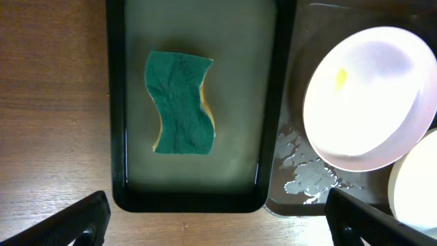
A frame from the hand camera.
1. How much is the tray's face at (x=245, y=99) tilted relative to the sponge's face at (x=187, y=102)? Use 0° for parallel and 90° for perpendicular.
2 degrees
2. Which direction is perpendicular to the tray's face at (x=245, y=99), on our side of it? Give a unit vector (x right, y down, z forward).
(0.11, 0.22, -0.97)
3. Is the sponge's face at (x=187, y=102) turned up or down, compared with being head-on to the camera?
Down
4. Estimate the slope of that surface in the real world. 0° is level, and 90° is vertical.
2 degrees
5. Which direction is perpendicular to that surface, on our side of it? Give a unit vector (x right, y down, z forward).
(0.10, 0.25, -0.96)
